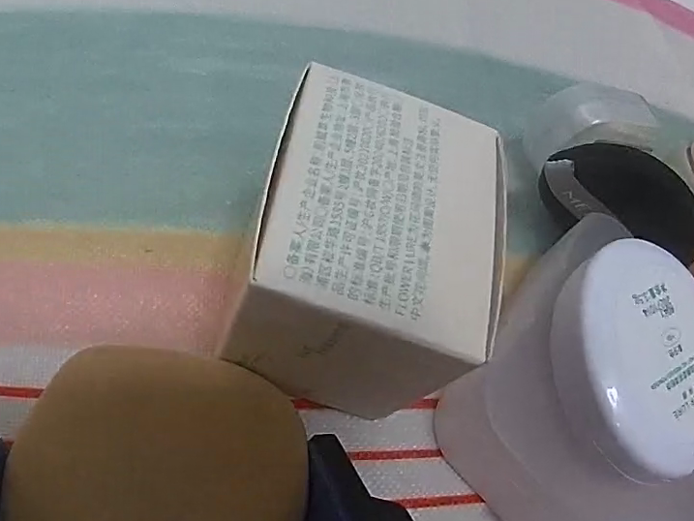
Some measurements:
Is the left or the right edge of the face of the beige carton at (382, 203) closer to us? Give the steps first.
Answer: Normal (right, down, forward): x=0.29, y=-0.40, z=-0.87
Result: The left edge.
